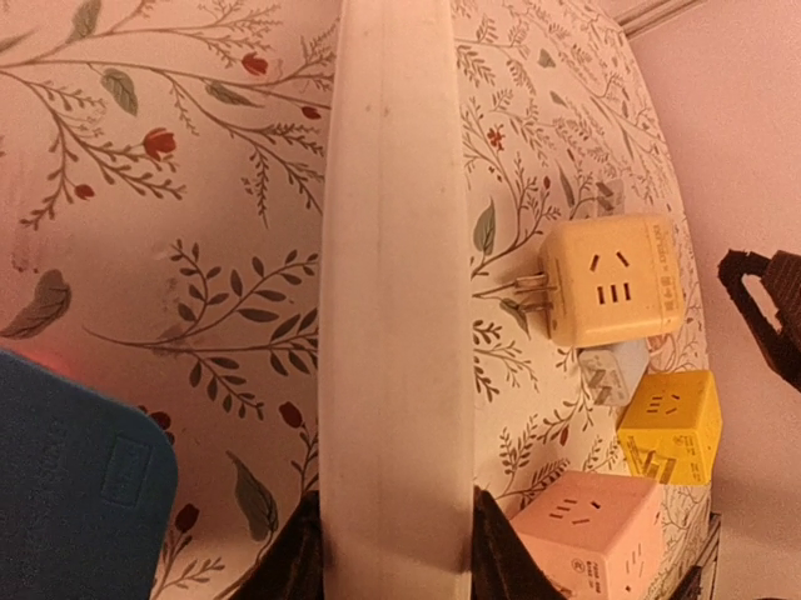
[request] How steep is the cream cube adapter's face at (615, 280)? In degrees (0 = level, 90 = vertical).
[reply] 44°
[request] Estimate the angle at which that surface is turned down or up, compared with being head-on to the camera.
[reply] up by 8°
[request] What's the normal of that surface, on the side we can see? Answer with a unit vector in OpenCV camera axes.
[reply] [-0.16, -0.09, -0.98]
